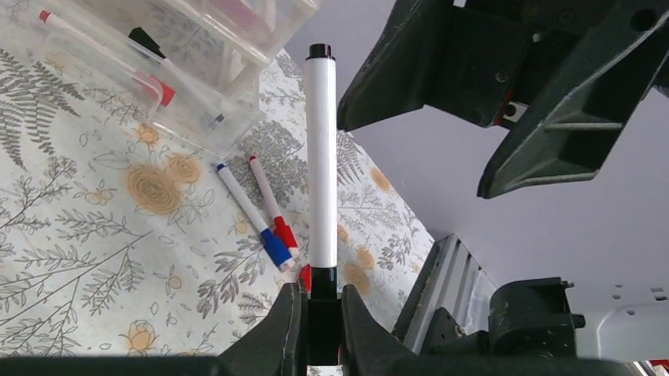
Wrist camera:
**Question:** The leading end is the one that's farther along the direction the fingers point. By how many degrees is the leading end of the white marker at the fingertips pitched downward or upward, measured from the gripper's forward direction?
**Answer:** Upward by 44°.

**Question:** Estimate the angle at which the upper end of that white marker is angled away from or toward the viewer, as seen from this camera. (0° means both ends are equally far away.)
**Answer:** Away from the viewer by 4°.

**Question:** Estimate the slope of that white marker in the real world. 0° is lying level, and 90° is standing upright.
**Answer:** 32°.

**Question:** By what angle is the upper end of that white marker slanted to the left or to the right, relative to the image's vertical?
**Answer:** To the left by 1°.

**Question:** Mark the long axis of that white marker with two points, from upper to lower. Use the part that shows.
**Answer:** 321,44 and 324,299

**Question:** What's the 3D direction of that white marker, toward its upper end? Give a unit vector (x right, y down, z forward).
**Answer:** [-0.01, -1.00, 0.04]

